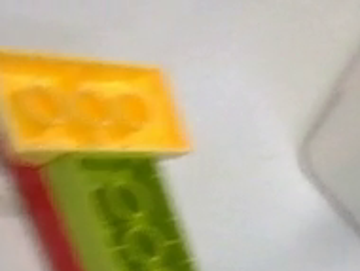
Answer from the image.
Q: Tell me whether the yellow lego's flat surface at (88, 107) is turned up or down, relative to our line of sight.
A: Up
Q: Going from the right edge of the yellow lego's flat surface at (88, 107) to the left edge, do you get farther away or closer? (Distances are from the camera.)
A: Closer
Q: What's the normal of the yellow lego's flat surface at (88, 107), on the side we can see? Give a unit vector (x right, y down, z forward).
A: [0.52, -0.38, -0.76]
